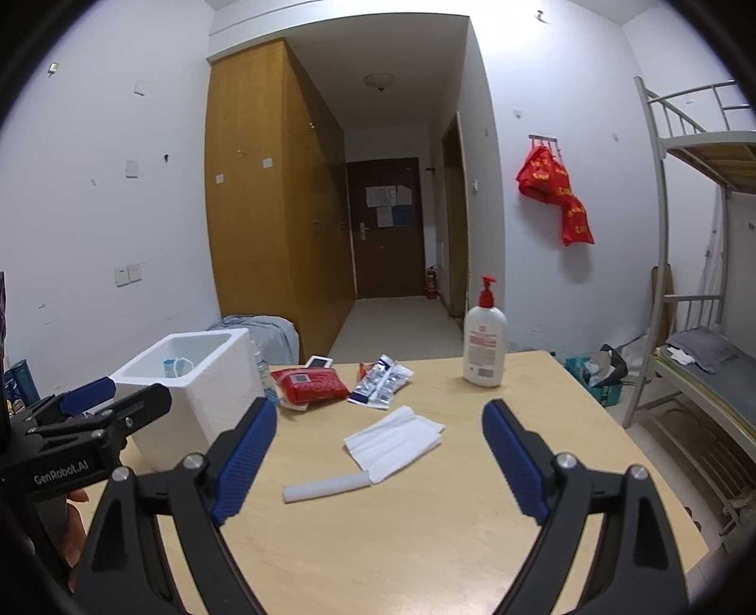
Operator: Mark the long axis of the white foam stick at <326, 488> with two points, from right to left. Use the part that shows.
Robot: <370, 477> and <282, 496>
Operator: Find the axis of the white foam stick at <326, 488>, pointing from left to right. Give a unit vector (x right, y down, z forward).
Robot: x=0.95, y=-0.16, z=0.28
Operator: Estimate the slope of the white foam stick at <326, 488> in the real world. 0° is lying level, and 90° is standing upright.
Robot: 1°
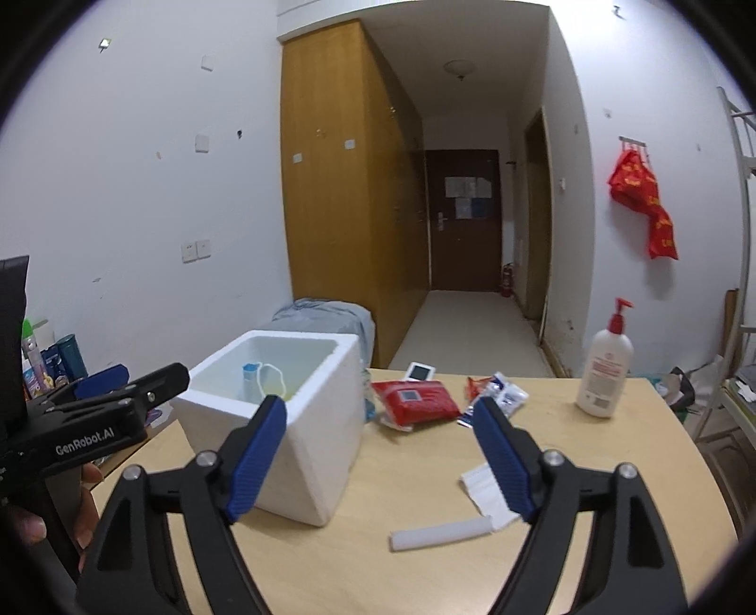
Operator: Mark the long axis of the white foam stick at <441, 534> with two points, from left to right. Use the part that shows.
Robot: <390, 542> and <492, 522>
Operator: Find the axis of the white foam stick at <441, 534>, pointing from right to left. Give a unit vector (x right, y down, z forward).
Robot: x=-0.99, y=0.10, z=-0.04
